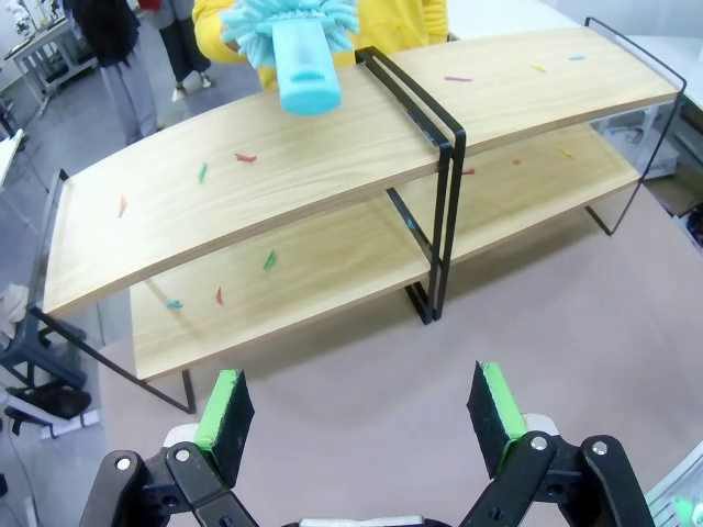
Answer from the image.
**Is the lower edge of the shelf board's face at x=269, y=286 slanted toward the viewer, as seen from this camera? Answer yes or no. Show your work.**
Normal (right, down, forward): x=-0.11, y=-0.55, z=-0.83
Result: Yes

